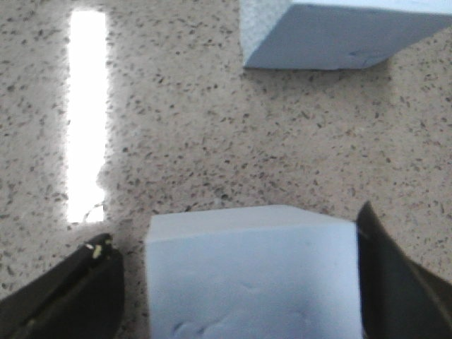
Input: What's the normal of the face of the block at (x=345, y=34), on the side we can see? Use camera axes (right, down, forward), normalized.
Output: [0.02, 1.00, 0.00]
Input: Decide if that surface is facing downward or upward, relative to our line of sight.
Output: Down.
